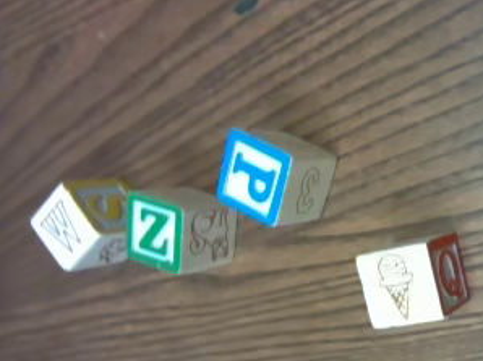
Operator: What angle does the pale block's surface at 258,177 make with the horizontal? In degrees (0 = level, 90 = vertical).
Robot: 1 deg
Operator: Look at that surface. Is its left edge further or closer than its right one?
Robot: further
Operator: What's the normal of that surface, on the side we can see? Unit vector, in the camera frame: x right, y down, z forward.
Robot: [-0.68, 0.07, -0.73]
